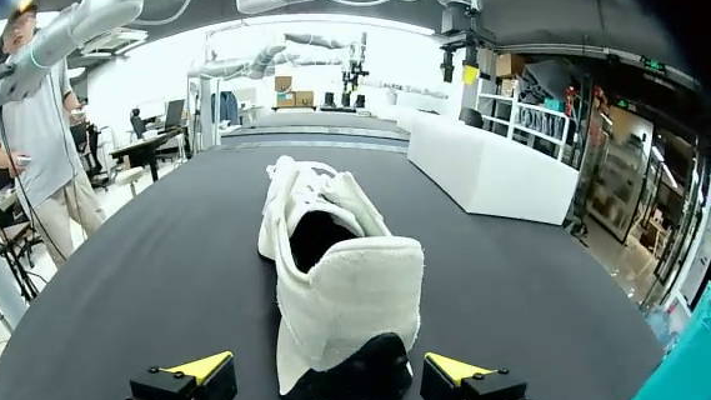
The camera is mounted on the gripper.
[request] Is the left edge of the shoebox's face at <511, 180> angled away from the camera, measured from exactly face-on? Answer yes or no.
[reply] No
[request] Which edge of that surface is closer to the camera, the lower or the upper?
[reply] The upper edge
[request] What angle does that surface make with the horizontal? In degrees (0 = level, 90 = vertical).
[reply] 88°
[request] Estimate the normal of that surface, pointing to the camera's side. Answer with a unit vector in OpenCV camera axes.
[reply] [0.11, 0.43, -0.90]
